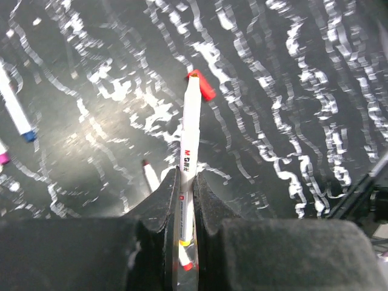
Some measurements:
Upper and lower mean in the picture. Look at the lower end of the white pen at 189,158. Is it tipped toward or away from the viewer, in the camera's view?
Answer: Away
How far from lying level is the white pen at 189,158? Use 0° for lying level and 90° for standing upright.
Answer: 35 deg
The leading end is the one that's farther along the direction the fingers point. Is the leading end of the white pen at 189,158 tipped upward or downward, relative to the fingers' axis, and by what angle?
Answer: Up by 72 deg
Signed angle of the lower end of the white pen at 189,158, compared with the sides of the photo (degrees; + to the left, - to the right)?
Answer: 3
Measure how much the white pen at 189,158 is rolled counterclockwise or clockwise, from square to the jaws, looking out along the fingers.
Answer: CW by 3 deg
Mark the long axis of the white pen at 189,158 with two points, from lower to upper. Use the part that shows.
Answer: 184,245 and 194,73
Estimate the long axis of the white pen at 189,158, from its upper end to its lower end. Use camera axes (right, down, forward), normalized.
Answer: [-0.05, 0.85, 0.53]
